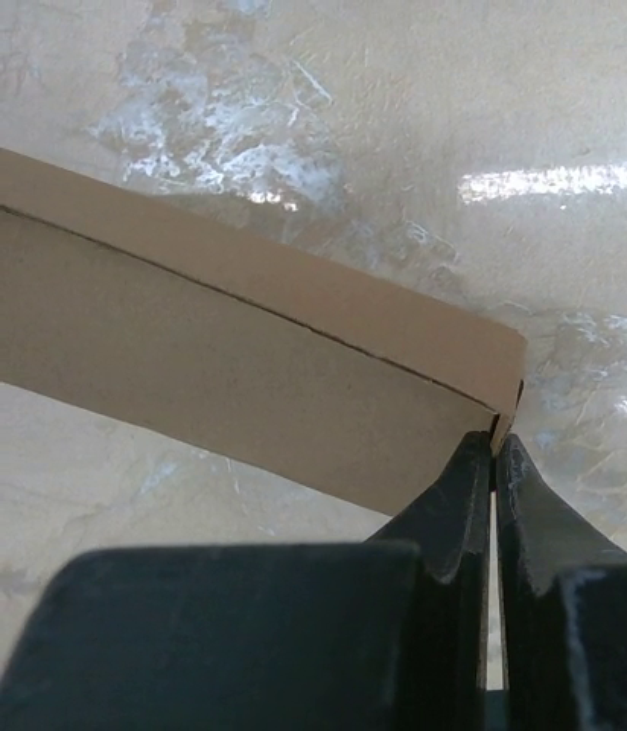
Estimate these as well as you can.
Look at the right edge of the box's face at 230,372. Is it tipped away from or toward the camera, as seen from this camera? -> toward the camera
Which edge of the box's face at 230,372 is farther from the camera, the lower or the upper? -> the lower edge
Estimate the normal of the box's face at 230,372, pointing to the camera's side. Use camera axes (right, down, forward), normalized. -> (-0.38, 0.32, -0.87)
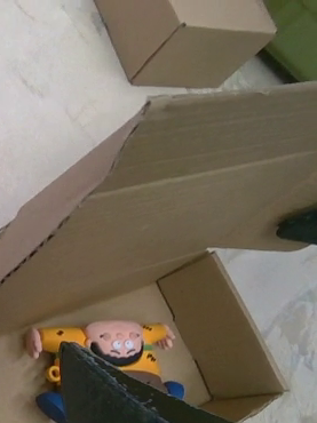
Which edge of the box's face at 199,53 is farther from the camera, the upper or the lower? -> the lower edge
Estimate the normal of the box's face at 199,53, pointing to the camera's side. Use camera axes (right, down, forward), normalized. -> (0.38, 0.88, -0.29)
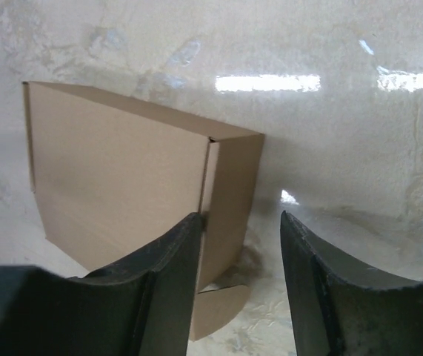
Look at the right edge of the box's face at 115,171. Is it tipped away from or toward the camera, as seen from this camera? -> toward the camera
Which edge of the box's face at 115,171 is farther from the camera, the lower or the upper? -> the lower edge
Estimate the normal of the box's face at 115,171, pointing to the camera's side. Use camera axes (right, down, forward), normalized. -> (-0.60, 0.20, -0.77)
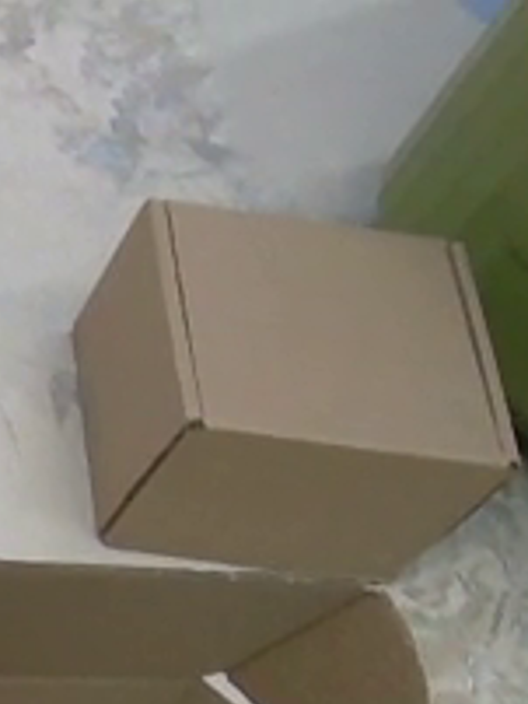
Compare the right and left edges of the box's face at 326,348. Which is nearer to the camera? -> the left edge
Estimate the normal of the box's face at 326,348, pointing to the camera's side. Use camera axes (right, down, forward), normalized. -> (0.47, -0.65, -0.60)
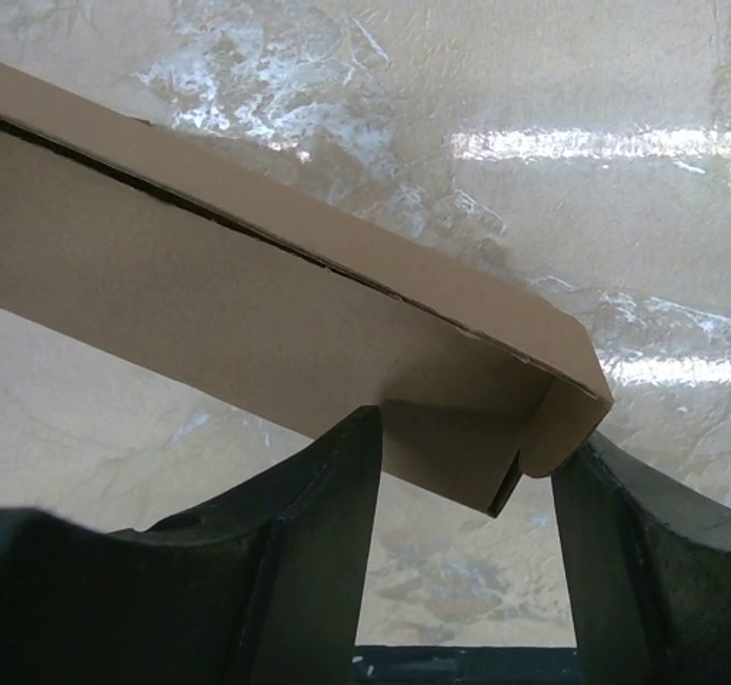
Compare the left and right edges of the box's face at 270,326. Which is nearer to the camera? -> the right edge
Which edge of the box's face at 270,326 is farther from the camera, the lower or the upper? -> the lower edge
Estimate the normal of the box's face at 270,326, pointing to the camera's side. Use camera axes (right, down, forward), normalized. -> (-0.25, 0.41, -0.87)
